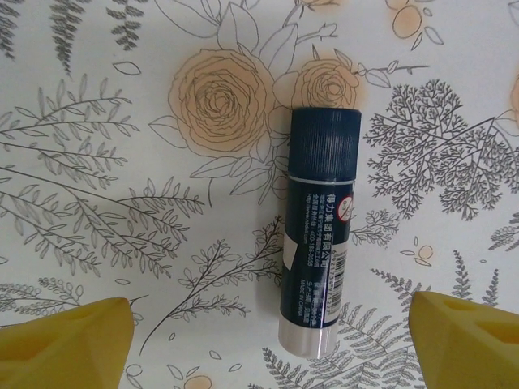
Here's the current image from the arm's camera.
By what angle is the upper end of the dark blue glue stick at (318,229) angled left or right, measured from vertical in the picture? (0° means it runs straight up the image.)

Right by 6°

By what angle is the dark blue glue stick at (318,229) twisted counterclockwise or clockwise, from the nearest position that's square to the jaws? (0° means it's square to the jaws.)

Clockwise by 5°

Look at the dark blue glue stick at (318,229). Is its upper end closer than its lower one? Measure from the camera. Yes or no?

Yes

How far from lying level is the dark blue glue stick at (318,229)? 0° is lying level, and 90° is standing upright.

0°

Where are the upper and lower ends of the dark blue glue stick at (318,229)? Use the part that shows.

(331,108) and (303,357)

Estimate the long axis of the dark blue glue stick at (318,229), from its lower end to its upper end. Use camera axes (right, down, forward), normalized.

(0.06, -0.97, -0.22)

